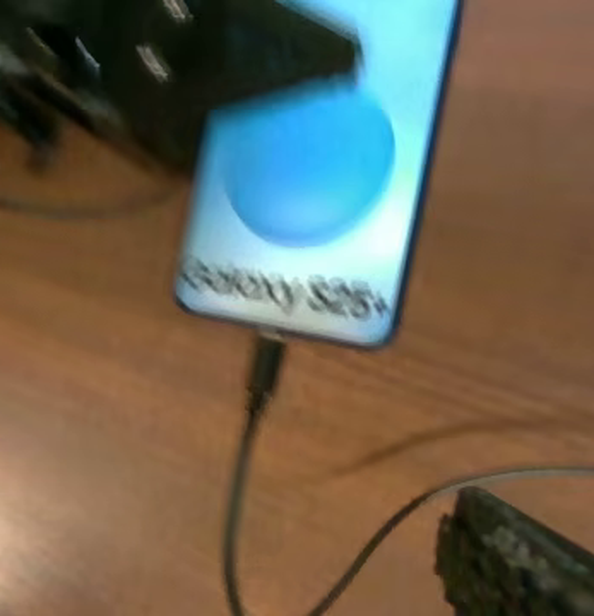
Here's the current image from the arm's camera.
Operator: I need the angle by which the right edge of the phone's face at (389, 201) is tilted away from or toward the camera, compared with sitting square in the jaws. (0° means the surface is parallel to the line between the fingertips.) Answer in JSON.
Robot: {"direction": "toward", "degrees": 16}
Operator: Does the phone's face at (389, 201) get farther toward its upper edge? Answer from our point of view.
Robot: yes
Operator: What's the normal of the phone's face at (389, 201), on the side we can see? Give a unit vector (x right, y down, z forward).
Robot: [-0.14, -0.24, -0.96]
